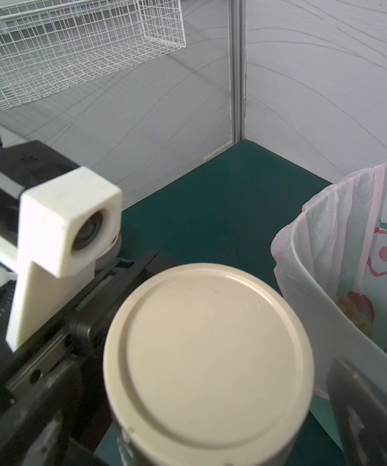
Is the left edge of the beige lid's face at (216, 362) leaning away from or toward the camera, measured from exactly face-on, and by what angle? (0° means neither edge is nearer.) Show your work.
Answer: Normal (right, down, forward): x=0.00, y=-0.69, z=-0.73
Result: toward the camera by 4 deg
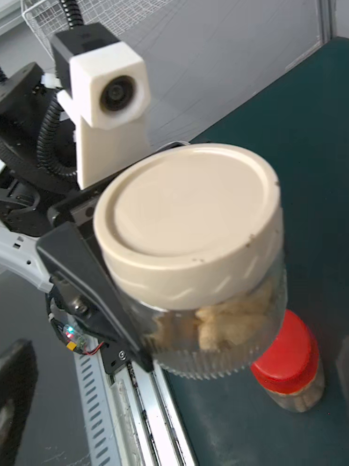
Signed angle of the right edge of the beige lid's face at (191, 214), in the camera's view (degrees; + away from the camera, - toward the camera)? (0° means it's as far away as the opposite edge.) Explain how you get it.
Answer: Normal (right, down, forward): x=-0.25, y=-0.61, z=-0.75
Result: -16
